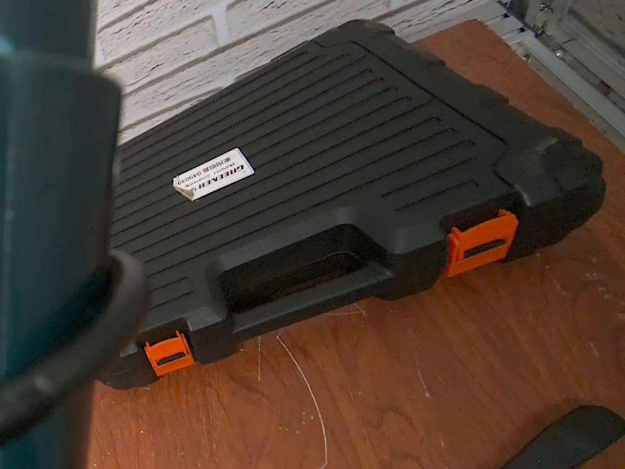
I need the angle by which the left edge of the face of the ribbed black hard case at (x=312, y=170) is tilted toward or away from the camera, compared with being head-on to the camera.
Away from the camera by 7 degrees
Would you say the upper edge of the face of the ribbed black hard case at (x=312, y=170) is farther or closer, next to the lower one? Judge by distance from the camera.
Farther
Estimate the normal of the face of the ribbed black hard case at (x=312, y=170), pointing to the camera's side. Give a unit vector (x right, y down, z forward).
x=-0.06, y=-0.63, z=-0.78
